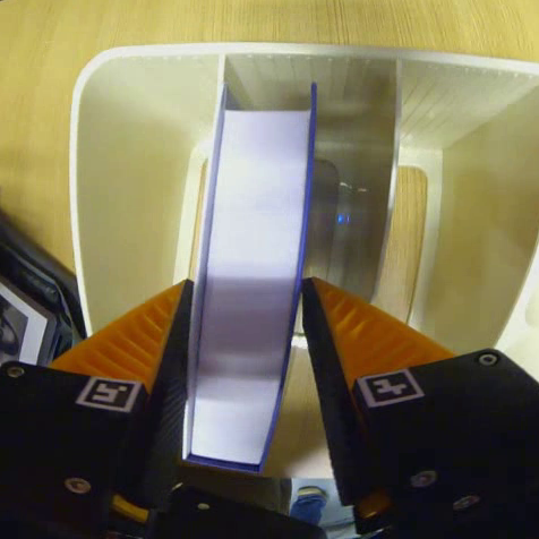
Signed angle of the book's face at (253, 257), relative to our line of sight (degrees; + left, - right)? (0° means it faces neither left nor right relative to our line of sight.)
6
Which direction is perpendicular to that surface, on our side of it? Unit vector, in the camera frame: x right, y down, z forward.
[-0.07, 0.09, -0.99]
